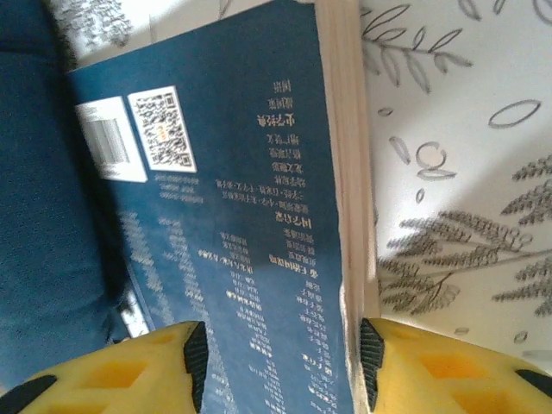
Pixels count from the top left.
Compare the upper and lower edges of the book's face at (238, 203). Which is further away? lower
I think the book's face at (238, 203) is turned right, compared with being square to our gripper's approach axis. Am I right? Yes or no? no
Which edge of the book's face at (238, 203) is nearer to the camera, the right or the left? right
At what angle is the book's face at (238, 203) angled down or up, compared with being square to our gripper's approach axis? down by 2°
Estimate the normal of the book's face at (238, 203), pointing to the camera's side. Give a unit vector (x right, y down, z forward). (-0.56, 0.38, -0.74)
